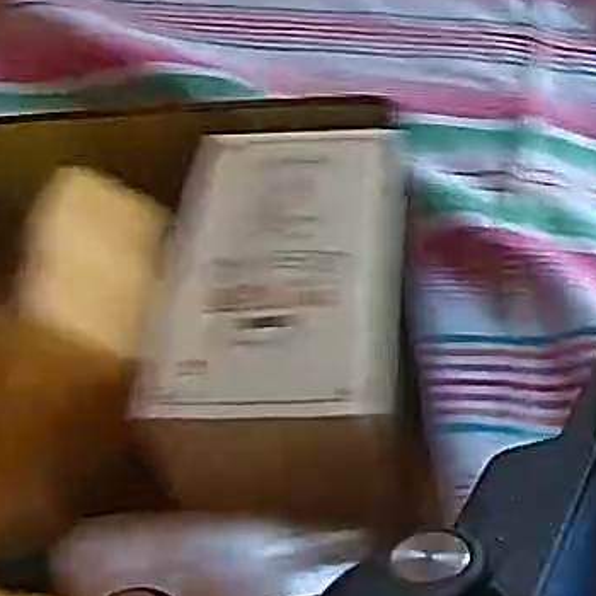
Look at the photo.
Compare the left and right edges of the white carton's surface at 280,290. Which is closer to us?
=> right
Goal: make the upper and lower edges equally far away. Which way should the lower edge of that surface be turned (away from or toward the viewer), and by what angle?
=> turn it away from the viewer by 46°
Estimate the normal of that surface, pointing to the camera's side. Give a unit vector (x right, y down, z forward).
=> [-0.17, -0.70, -0.70]
